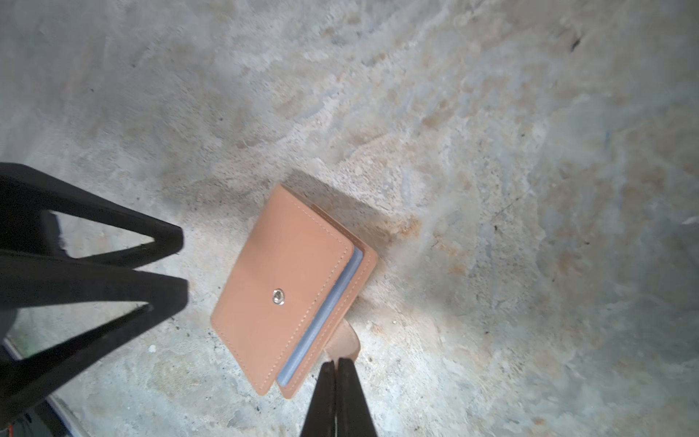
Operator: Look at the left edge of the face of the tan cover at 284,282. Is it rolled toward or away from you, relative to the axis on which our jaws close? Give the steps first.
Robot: Normal (right, down, forward): x=-0.43, y=-0.18, z=-0.89
Line between the fingertips: x=1.00, y=0.01, z=0.04
Result: away from me
